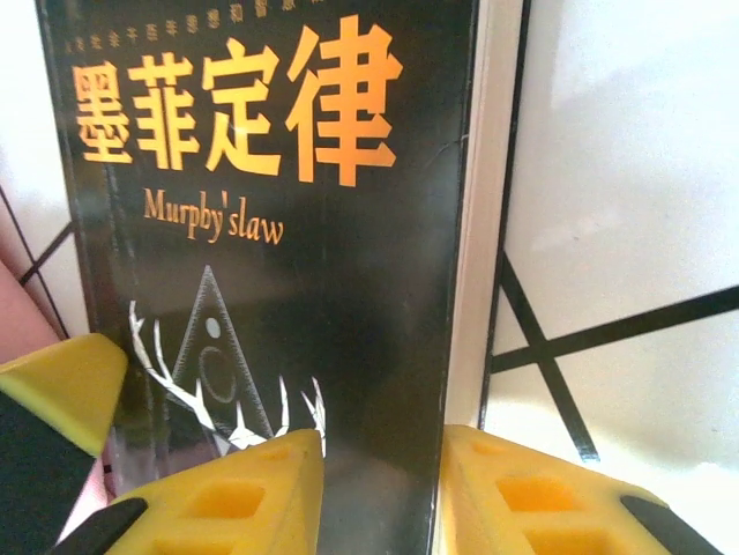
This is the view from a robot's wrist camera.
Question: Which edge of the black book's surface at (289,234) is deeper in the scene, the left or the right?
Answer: the left edge

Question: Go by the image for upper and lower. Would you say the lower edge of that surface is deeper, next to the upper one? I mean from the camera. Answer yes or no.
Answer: yes

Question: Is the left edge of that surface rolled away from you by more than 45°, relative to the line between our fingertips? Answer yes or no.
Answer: no

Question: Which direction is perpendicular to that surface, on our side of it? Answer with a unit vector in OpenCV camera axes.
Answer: (-0.55, 0.22, -0.81)

